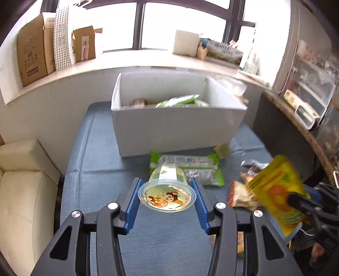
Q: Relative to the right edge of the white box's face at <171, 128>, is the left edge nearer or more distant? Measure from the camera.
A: Nearer.
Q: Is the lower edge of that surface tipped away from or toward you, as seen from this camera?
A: Away from me.
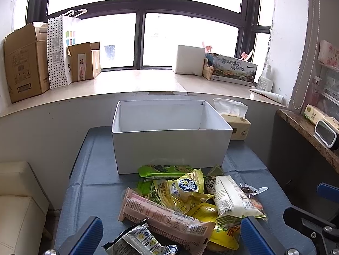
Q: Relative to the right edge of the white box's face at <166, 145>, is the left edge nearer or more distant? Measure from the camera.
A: Nearer.
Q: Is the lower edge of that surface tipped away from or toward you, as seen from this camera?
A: Away from me.
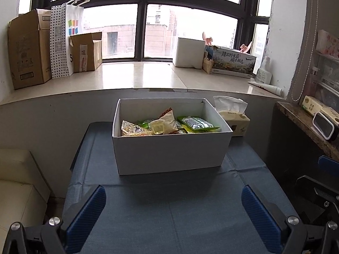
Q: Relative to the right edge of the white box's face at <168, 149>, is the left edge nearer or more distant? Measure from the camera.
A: Nearer.
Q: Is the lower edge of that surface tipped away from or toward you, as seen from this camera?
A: Away from me.
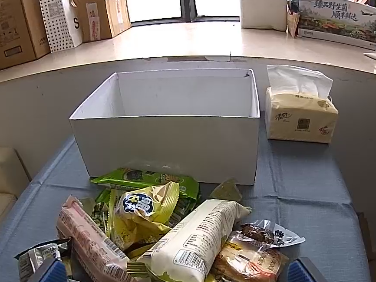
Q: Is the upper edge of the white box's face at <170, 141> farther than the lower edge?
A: Nope.
